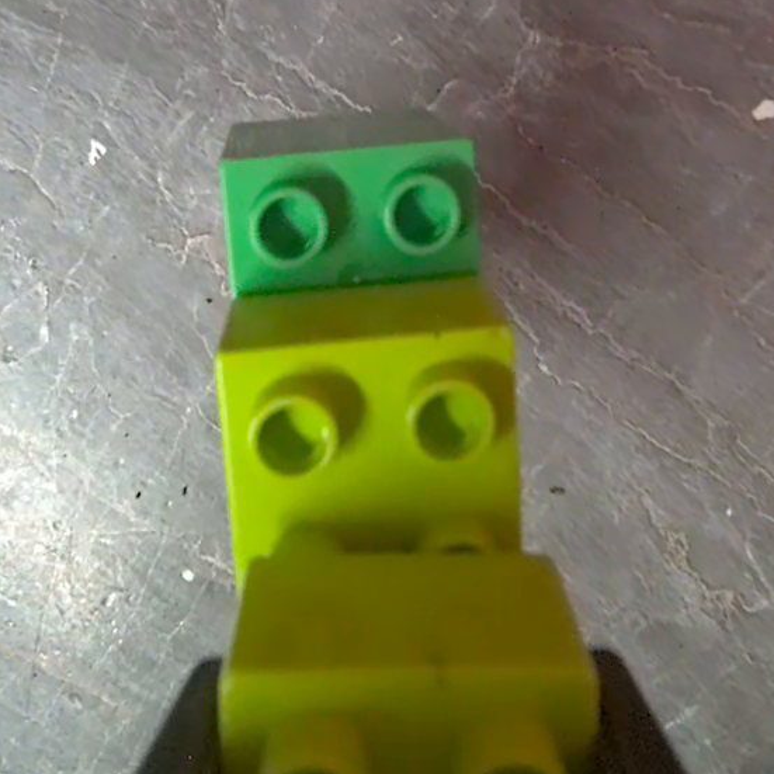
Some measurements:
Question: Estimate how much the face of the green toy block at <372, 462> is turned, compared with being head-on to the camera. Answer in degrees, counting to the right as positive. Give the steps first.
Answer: Normal (right, down, forward): (0.06, 0.29, -0.95)
Result: 3

